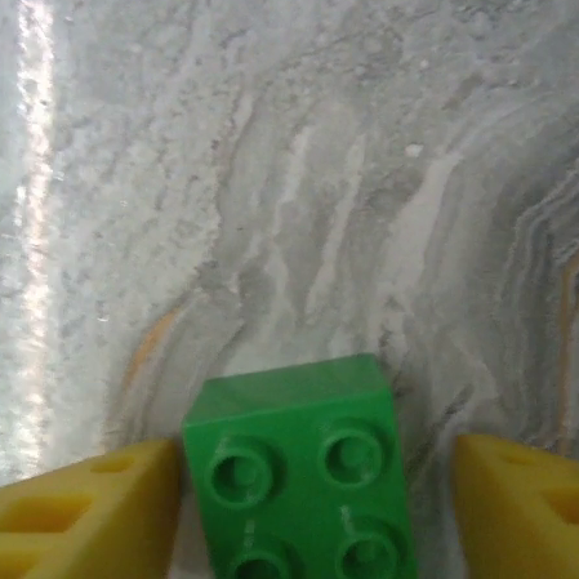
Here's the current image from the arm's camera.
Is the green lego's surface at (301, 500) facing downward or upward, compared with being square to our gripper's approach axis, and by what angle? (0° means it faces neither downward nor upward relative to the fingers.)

20° up.

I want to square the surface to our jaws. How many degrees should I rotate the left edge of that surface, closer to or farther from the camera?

Turn it 1° farther from the camera.

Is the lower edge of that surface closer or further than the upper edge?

Further.

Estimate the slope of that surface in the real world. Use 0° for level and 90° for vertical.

2°.

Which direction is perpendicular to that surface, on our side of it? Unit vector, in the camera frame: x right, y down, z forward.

x=-0.03, y=0.13, z=-0.99

